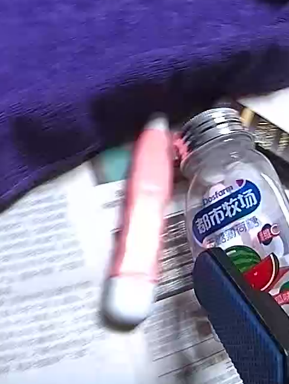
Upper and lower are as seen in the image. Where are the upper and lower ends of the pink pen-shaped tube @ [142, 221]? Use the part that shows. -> [157, 115] and [120, 326]
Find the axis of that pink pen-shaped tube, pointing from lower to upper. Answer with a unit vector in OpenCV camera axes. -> [0.14, -0.87, 0.48]
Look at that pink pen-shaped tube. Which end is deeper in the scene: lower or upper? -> upper
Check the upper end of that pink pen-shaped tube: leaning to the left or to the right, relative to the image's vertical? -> right
